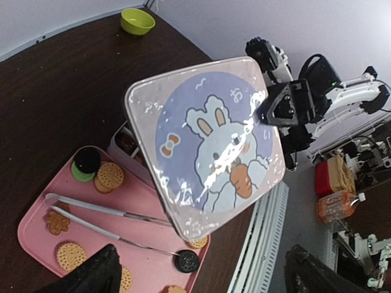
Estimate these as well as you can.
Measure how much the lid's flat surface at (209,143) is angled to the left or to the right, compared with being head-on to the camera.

31° right.

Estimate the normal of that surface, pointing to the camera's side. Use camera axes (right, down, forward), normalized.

x=0.46, y=0.01, z=-0.89

